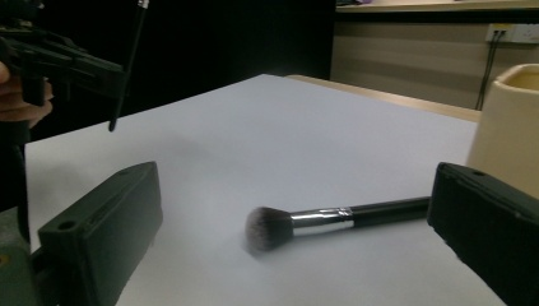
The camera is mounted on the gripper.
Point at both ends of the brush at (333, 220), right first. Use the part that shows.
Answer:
(432, 206) and (245, 232)
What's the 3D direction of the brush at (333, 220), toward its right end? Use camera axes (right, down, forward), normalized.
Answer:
[0.99, -0.10, 0.13]
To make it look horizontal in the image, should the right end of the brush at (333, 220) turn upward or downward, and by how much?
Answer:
Turn it down by 8 degrees
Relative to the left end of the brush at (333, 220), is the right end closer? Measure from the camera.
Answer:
No
